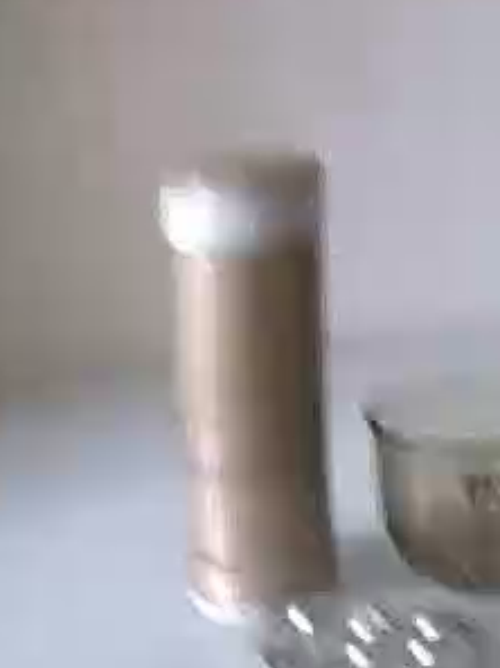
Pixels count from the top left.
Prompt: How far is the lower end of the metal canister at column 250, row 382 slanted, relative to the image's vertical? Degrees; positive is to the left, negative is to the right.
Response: -3

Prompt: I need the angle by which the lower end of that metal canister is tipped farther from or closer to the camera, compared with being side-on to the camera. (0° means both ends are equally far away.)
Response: farther by 18°

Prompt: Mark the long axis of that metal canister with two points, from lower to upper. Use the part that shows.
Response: column 270, row 611 and column 242, row 153

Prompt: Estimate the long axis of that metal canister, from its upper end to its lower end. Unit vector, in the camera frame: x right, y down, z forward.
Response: x=0.08, y=0.96, z=0.26

